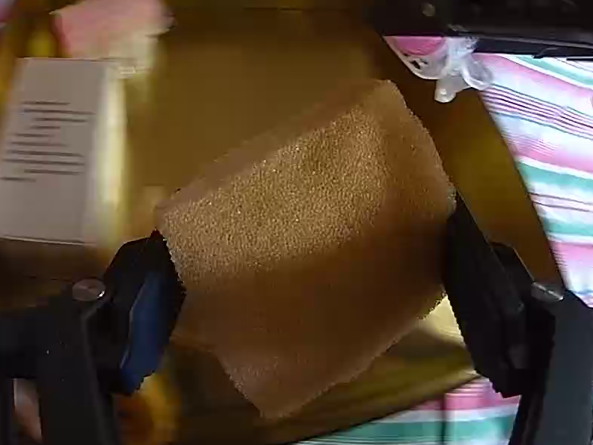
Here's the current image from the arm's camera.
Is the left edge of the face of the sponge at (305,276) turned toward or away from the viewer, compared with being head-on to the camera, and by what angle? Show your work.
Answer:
Normal (right, down, forward): (0.14, 0.12, -0.98)
Result: 10 deg toward
